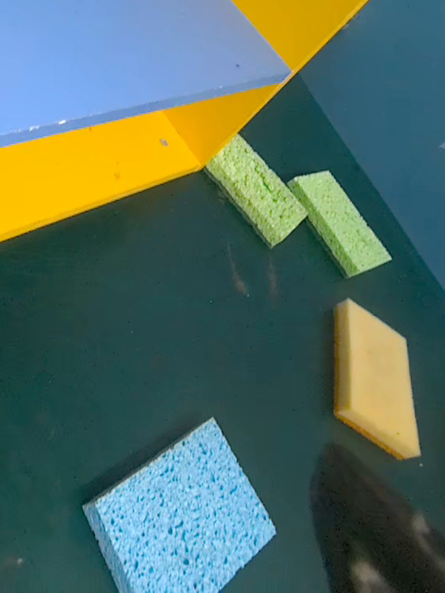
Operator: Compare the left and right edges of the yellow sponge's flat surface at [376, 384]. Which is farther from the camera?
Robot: the right edge
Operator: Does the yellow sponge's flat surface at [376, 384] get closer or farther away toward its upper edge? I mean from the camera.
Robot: farther away
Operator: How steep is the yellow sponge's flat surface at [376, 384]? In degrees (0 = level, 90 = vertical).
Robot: 1°
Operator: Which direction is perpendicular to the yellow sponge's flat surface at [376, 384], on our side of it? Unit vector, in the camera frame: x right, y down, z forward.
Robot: [0.62, -0.41, -0.67]
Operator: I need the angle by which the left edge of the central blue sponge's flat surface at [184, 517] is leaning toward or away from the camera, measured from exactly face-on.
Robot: 37° toward the camera
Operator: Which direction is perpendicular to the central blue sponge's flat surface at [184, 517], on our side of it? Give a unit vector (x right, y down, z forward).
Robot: [0.63, -0.41, -0.66]
